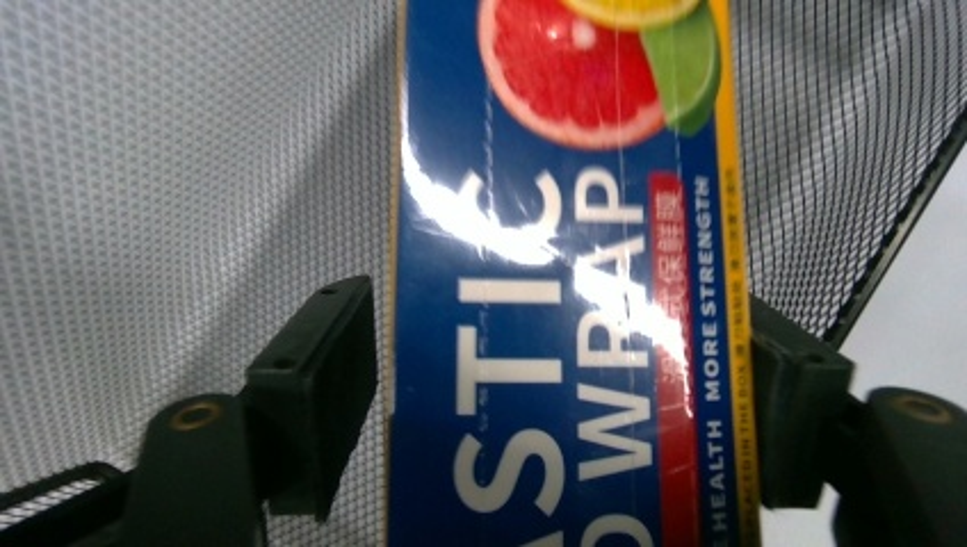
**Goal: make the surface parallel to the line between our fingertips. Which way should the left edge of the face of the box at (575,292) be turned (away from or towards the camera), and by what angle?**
Turn it away from the camera by 3°.

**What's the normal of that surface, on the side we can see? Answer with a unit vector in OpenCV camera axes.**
(0.06, -0.09, -0.99)

